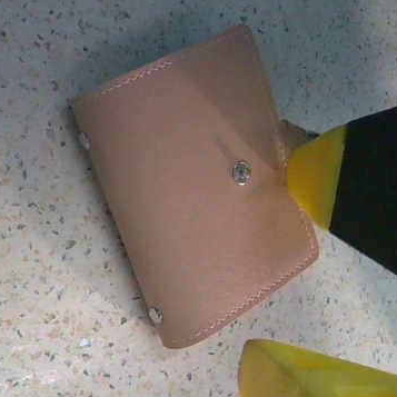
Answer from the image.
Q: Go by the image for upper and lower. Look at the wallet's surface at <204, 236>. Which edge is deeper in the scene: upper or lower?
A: lower
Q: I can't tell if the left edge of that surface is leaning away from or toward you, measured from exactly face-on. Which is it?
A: toward
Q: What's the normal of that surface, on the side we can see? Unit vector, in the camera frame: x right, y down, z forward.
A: x=0.53, y=0.12, z=-0.84
